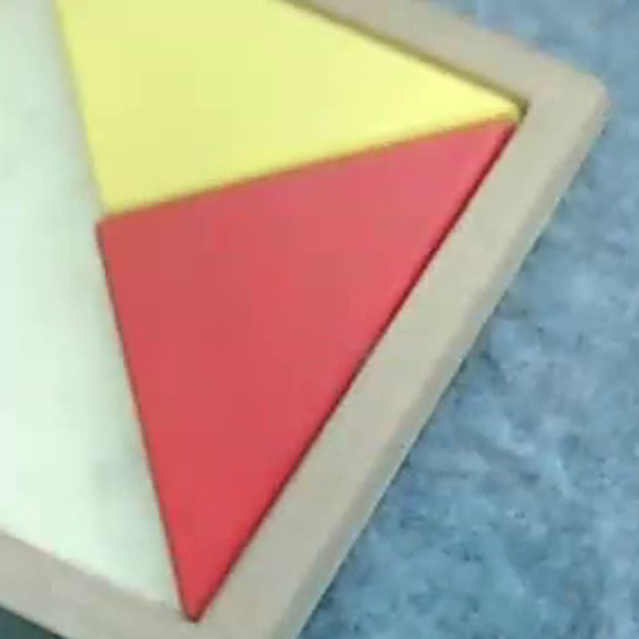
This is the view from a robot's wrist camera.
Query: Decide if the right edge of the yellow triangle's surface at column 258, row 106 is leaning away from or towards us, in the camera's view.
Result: Towards us.
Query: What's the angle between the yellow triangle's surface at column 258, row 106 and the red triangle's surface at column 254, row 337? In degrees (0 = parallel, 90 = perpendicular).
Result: 5°.
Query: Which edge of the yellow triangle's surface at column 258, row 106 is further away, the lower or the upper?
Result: The upper edge.
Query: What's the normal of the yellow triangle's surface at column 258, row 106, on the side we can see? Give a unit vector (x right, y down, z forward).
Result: x=-0.27, y=-0.40, z=-0.88
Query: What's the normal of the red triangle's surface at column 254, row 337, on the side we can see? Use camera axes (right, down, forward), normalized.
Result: x=-0.31, y=-0.46, z=-0.83
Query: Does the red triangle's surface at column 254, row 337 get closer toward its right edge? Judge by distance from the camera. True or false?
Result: True.
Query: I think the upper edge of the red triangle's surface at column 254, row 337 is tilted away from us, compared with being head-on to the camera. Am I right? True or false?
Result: True.
